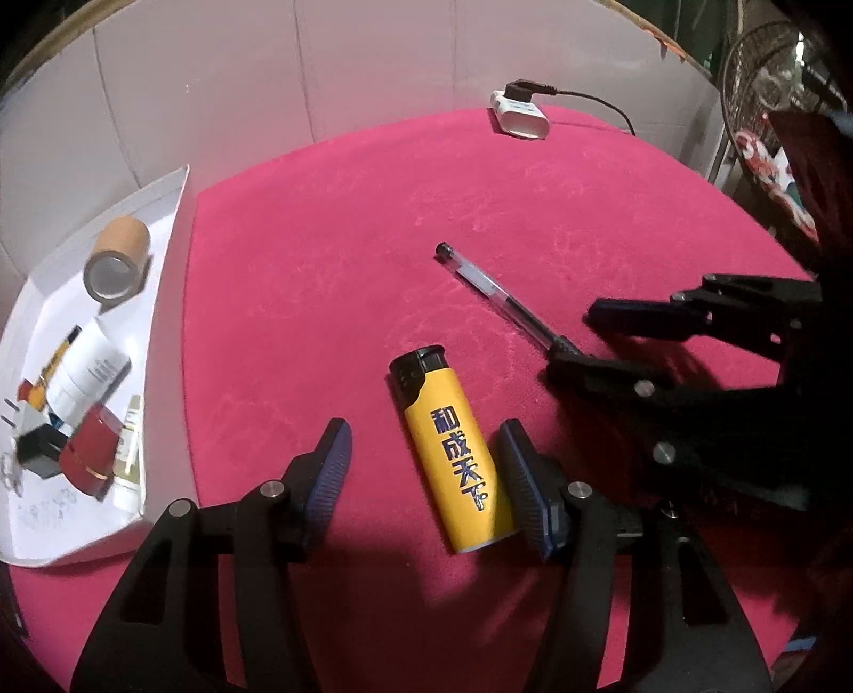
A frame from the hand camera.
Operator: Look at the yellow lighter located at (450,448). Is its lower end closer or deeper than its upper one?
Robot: closer
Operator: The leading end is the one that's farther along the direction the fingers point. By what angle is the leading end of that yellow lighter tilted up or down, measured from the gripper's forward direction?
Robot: up by 41 deg
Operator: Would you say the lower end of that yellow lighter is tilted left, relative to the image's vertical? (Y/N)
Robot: N
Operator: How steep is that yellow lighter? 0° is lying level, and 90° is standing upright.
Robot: 0 deg
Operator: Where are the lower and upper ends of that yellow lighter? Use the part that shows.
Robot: (488,544) and (412,351)
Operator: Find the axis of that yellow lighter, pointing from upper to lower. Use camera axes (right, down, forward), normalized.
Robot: (0.33, 0.79, -0.52)
